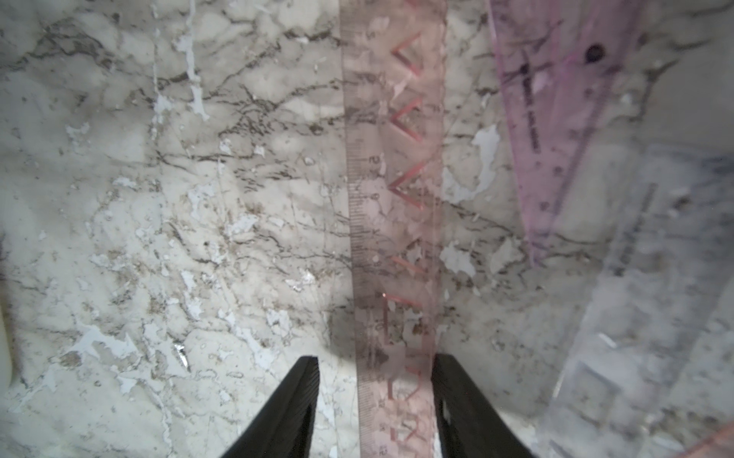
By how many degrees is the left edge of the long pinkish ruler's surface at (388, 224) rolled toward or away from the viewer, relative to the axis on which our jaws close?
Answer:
11 degrees away.
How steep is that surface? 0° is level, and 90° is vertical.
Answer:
0 degrees.
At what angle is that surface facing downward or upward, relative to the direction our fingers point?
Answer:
13 degrees up.
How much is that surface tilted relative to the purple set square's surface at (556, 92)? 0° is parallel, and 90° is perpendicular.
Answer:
0 degrees.
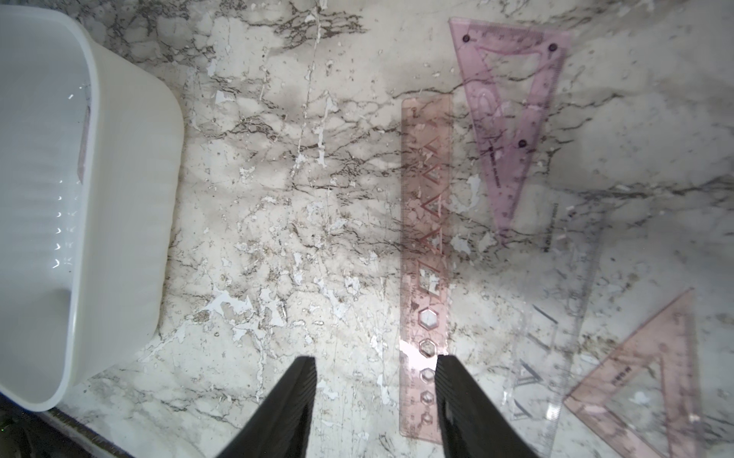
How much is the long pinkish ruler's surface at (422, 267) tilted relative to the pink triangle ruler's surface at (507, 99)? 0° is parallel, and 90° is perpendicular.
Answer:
1 degree.
